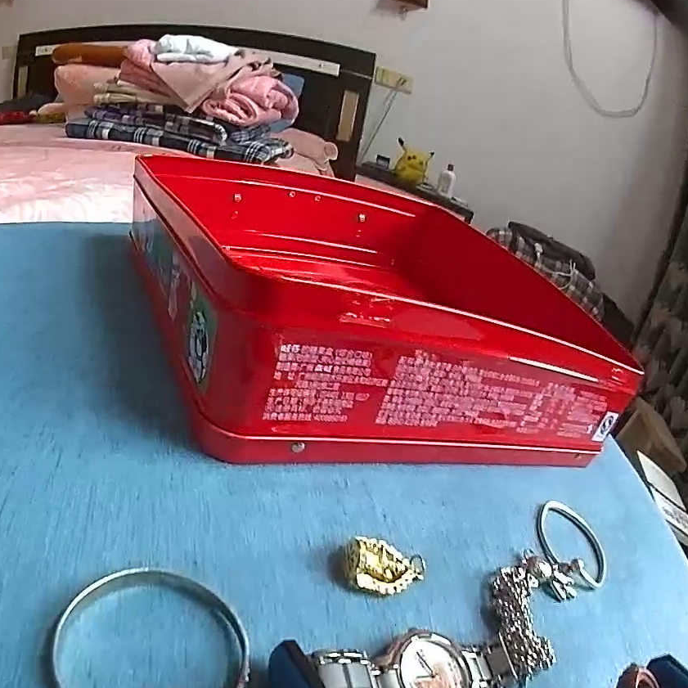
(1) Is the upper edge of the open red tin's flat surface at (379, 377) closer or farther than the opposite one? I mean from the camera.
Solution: closer
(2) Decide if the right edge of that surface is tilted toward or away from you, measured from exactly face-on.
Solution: away from me
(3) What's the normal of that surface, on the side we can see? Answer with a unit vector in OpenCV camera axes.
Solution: x=0.41, y=0.50, z=-0.76
